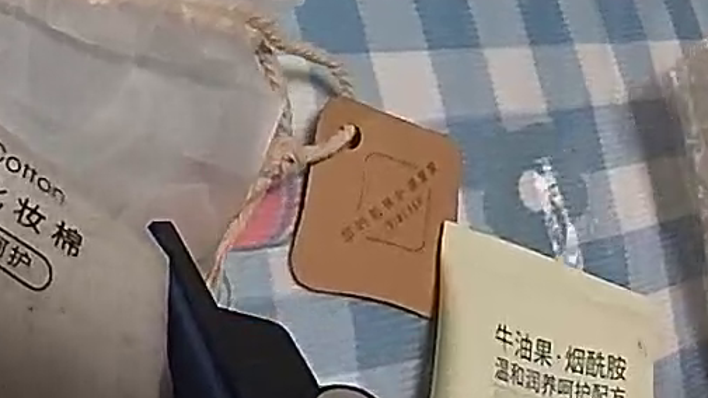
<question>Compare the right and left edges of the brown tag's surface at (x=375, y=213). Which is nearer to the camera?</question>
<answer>left</answer>
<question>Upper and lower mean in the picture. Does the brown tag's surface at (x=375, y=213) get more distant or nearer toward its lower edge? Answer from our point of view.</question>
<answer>nearer</answer>
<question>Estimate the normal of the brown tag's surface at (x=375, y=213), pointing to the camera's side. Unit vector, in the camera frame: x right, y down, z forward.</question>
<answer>x=0.47, y=-0.22, z=-0.85</answer>
